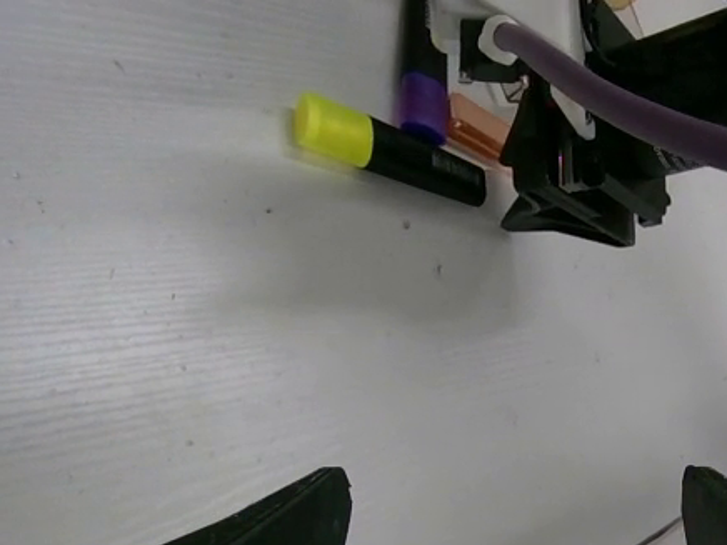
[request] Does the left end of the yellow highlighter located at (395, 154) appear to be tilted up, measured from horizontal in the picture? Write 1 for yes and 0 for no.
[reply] 1
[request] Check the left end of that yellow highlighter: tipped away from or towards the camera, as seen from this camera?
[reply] Towards.
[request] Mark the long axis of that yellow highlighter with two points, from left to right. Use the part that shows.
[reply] (295, 115) and (487, 191)
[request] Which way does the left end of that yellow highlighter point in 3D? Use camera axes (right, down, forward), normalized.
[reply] [-0.86, -0.19, -0.48]
